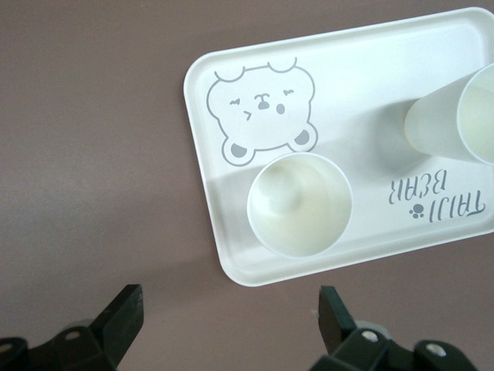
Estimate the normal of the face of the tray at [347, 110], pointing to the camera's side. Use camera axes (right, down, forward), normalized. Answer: [0.08, 0.10, -0.99]
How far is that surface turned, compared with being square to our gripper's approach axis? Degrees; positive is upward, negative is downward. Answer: -2
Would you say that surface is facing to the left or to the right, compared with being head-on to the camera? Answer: right
